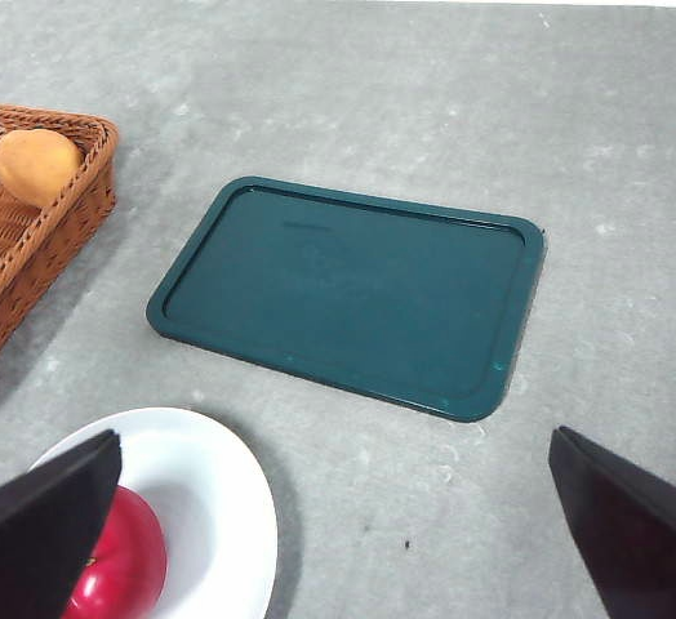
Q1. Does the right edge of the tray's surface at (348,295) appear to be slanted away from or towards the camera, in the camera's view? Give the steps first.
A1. Normal (right, down, forward): x=-0.19, y=-0.56, z=-0.81
Result: Towards the camera

